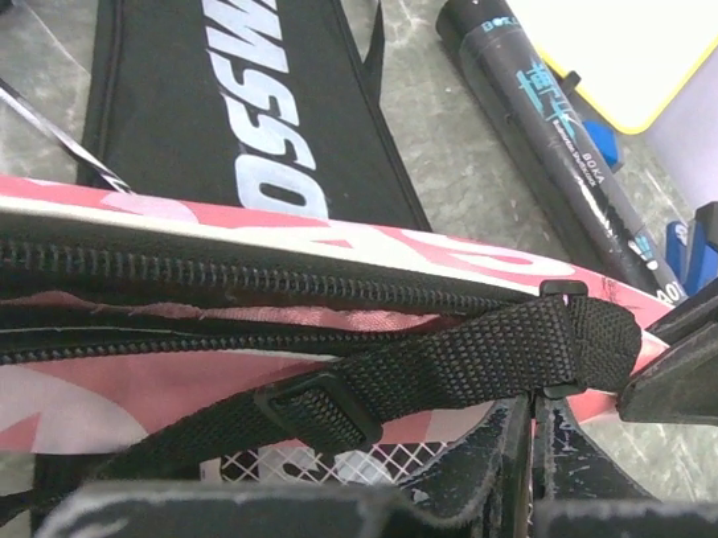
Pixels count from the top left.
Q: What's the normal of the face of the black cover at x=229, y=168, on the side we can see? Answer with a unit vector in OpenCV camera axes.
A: [0.37, -0.52, -0.77]
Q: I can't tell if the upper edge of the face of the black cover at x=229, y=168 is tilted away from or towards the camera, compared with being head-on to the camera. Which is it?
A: Away
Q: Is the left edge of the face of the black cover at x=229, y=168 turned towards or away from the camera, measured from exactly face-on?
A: Towards
